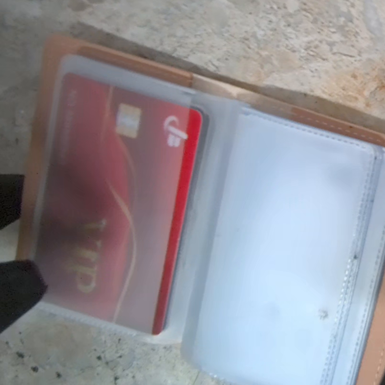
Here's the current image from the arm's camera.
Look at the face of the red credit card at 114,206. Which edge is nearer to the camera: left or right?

right

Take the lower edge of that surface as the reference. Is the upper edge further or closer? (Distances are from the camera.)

closer

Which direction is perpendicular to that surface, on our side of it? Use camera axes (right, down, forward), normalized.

(-0.64, 0.25, -0.73)

